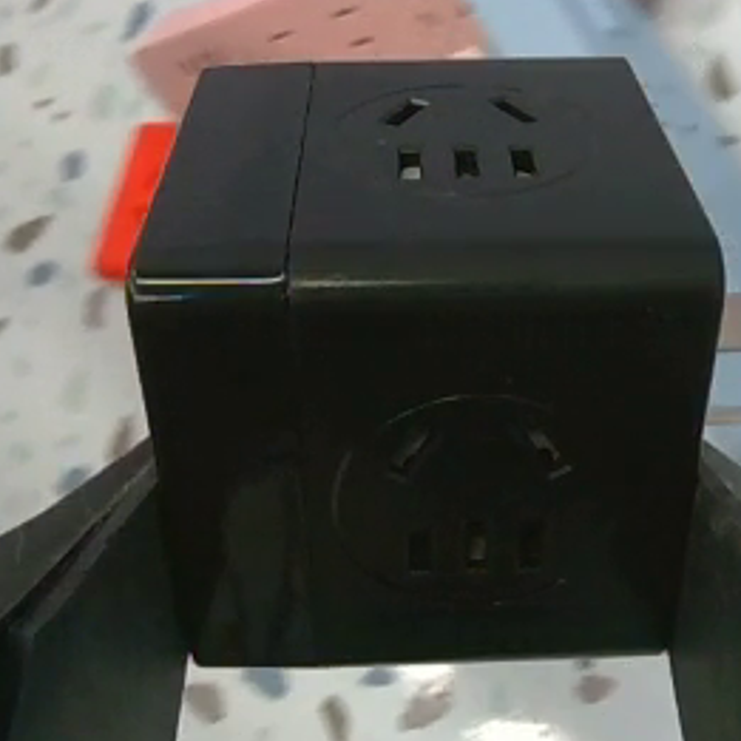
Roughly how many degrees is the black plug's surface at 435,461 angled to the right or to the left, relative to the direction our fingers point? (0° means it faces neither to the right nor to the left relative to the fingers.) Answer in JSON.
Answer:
{"direction": "right", "degrees": 4}
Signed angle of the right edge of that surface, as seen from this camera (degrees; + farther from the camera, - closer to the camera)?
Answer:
4
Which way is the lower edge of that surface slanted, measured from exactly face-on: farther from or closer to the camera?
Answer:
Farther
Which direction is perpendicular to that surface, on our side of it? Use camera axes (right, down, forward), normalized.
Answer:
(0.00, 0.53, -0.85)
